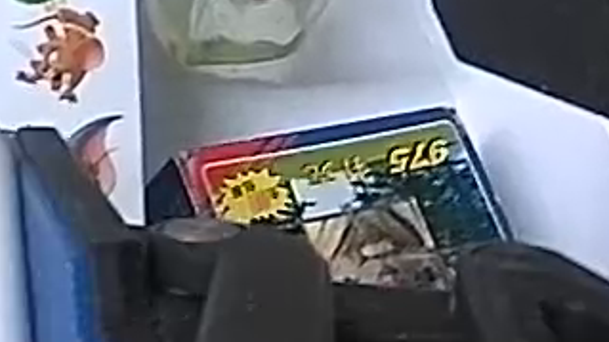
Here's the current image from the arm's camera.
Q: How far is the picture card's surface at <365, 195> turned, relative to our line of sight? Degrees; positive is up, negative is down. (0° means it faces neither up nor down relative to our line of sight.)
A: 31
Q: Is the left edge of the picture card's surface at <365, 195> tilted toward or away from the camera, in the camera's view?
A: Toward the camera
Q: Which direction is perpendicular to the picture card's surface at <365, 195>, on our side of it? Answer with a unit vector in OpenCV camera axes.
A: (0.43, -0.48, -0.77)
